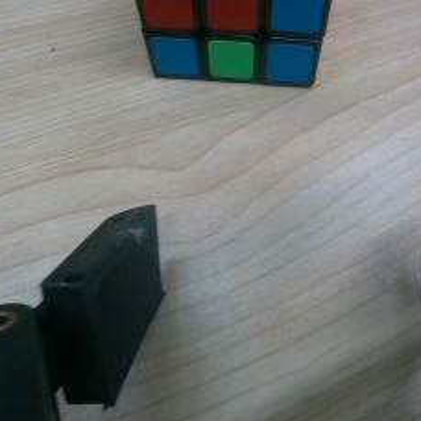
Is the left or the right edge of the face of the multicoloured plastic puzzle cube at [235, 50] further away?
the left edge
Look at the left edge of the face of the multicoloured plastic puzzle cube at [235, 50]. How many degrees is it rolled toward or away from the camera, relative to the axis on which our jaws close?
away from the camera by 5 deg
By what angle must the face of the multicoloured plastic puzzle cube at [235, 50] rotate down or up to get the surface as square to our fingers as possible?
turn it up by 44 deg
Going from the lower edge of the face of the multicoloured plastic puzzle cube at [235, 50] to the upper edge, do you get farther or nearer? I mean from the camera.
nearer
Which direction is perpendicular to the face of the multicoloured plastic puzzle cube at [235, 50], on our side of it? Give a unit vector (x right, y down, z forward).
(-0.14, 0.86, -0.49)
